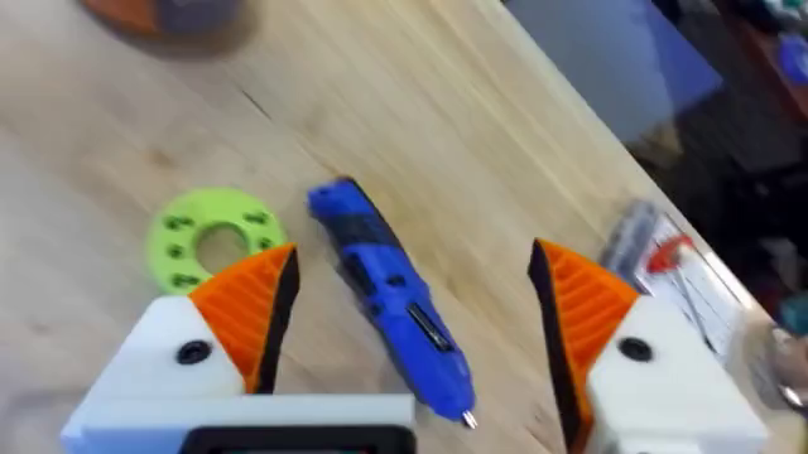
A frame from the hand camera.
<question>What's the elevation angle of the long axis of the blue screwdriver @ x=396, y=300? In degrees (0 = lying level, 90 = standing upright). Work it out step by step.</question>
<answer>Ends: upper x=330, y=179; lower x=468, y=431
Axis, lower to upper (right, down, forward): x=-0.49, y=-0.86, z=0.14
Up: x=0.43, y=-0.22, z=-0.87
Result: 8 deg.</answer>
